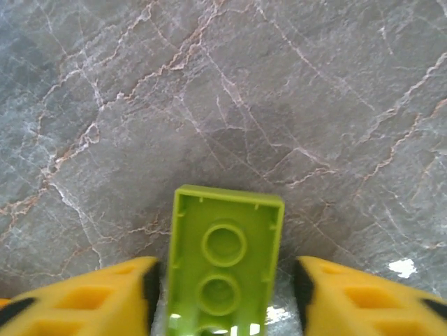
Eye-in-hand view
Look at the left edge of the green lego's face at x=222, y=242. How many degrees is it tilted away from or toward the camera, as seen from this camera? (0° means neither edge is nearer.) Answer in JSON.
{"direction": "away", "degrees": 5}
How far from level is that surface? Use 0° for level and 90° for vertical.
0 degrees
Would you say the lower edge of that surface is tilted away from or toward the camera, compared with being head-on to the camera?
away
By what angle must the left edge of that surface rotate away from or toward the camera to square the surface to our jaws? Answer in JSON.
{"turn": "toward", "degrees": 4}
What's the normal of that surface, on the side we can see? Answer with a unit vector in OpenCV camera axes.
[-0.08, 0.11, -0.99]
